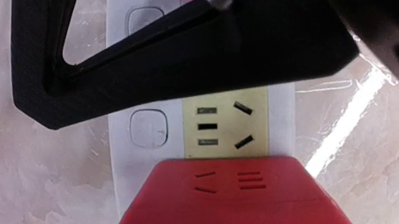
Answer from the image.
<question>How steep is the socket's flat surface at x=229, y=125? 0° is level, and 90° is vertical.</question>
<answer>6 degrees</answer>
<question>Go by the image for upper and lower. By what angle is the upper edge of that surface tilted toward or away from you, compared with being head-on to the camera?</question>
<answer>toward by 9 degrees</answer>
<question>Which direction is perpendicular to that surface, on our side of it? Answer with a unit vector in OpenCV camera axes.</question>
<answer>x=-0.12, y=0.12, z=-0.99</answer>
